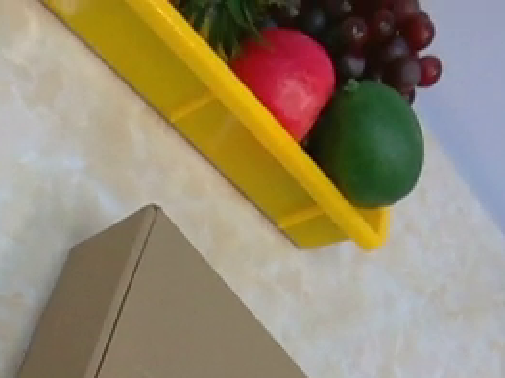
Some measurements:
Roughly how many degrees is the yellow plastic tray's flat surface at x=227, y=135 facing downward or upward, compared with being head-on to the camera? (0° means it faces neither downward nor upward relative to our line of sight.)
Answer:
55° down
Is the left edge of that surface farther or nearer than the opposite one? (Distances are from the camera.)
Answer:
farther
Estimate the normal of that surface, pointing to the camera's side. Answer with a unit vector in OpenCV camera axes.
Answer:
[-0.27, 0.81, -0.51]
